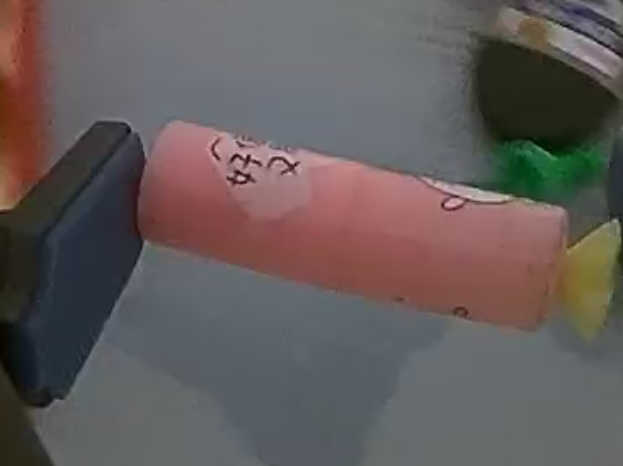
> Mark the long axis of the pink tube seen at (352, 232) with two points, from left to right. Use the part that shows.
(140, 178) and (565, 279)
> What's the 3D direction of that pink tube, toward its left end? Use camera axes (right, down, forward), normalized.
(-0.97, -0.24, 0.03)
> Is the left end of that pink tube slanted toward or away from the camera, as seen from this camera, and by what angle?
0 deg.
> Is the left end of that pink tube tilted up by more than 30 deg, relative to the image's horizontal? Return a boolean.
False
